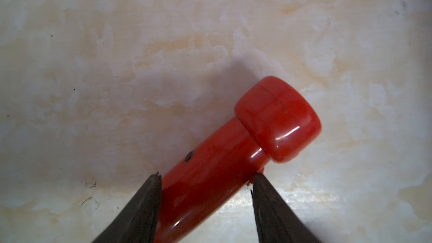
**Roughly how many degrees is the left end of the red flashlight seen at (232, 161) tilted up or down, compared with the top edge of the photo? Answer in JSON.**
{"direction": "down", "degrees": 39}

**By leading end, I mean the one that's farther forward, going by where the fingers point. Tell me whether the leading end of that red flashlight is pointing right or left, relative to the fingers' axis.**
right

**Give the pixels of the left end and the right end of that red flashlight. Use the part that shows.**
(149, 229) and (306, 100)

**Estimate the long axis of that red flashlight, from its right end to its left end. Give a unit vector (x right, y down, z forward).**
x=-0.79, y=0.61, z=0.04

